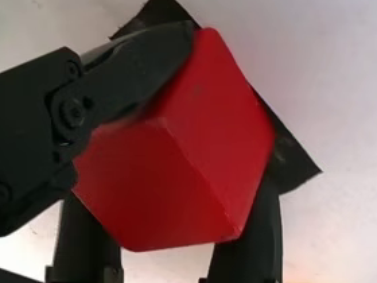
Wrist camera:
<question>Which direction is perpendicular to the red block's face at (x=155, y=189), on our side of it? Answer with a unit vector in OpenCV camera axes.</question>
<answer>(-0.22, 0.59, -0.78)</answer>
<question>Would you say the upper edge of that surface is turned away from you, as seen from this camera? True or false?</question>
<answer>false</answer>
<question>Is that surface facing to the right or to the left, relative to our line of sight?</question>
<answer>left</answer>
